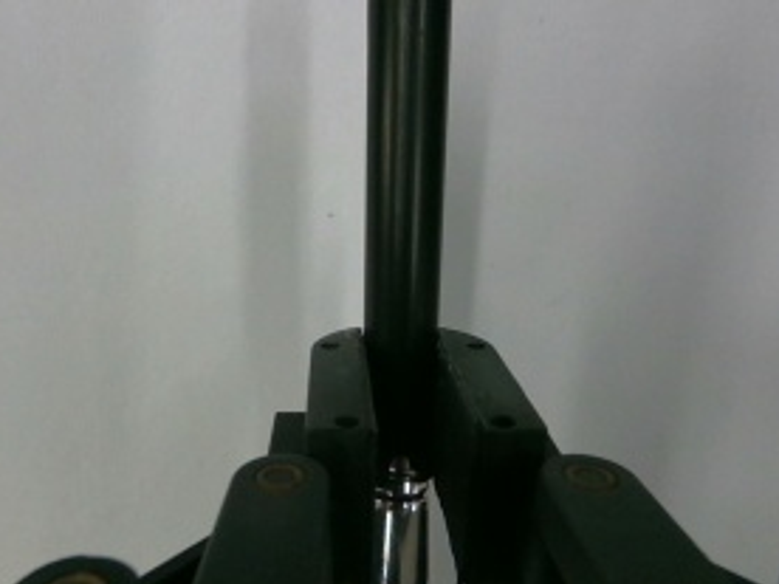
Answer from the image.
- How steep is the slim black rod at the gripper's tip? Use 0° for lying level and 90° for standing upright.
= 4°
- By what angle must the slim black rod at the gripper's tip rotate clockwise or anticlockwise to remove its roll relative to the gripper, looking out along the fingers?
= 0°
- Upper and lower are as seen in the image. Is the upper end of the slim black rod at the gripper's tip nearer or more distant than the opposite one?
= nearer
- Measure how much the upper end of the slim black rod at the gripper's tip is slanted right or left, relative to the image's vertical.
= 2° right
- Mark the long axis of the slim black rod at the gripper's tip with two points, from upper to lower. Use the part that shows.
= (412, 0) and (396, 468)
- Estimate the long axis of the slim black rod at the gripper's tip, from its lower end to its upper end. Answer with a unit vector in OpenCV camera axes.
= x=0.02, y=-0.98, z=-0.21
